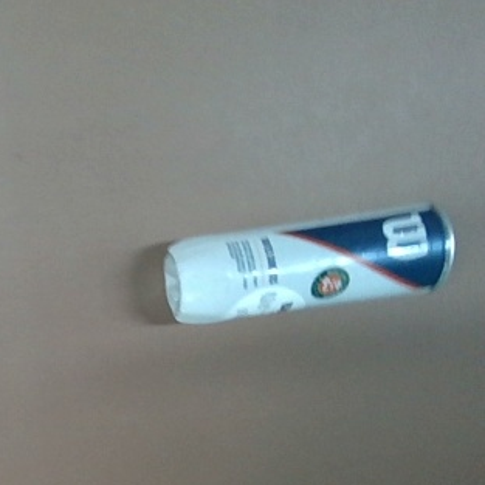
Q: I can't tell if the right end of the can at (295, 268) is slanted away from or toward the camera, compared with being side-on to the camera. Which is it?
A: away from the camera
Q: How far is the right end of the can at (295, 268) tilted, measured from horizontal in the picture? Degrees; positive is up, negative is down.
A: 9
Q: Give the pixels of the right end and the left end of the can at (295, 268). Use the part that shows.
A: (454, 244) and (165, 287)
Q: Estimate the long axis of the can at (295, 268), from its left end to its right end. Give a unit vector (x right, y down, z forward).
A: x=0.95, y=-0.12, z=0.30
